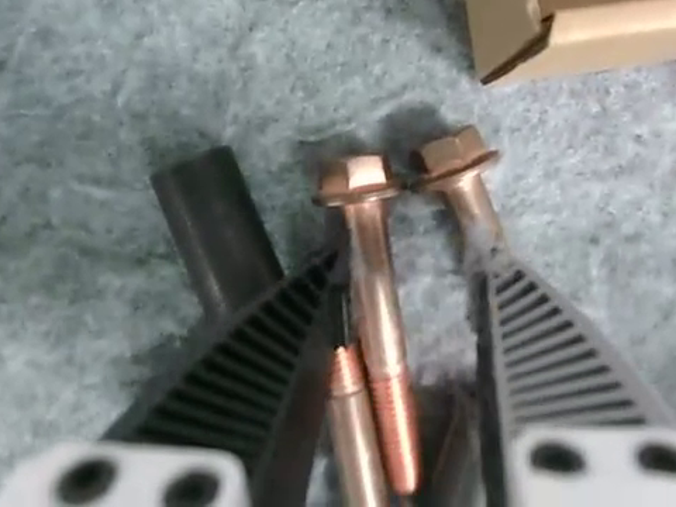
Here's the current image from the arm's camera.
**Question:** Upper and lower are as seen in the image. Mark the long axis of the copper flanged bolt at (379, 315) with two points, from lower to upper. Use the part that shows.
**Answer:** (406, 494) and (355, 156)

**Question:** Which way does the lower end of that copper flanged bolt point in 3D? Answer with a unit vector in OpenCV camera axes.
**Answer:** x=0.16, y=0.97, z=0.18

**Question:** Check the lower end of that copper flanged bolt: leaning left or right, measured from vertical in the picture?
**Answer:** right

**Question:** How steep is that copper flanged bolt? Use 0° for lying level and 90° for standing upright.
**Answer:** 5 degrees

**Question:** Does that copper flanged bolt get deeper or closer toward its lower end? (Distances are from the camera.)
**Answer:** deeper

